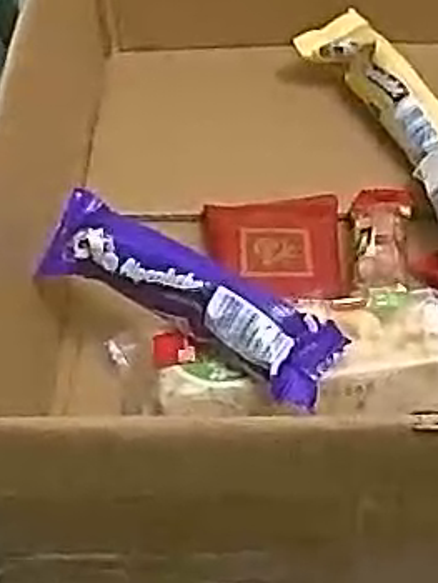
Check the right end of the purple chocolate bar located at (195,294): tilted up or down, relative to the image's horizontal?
Down.
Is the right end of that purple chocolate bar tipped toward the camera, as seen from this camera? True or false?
True.
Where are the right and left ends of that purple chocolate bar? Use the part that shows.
(332,371) and (57,218)
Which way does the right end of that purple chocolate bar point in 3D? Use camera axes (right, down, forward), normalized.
[0.82, 0.45, -0.35]
